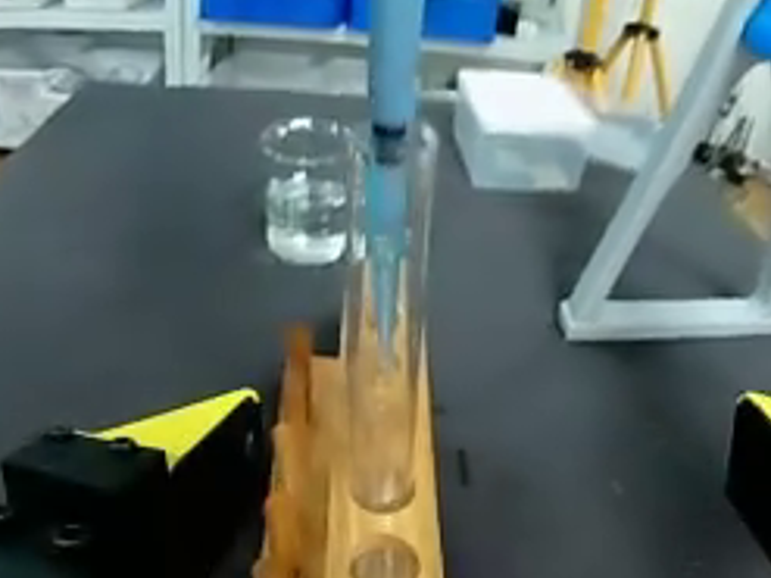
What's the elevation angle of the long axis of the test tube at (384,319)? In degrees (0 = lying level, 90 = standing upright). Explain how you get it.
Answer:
Ends: upper (400,123); lower (375,513)
Axis, lower to upper (right, down, forward): x=0.06, y=-0.81, z=-0.58
Up: x=0.05, y=-0.79, z=-0.61
Result: 88 degrees
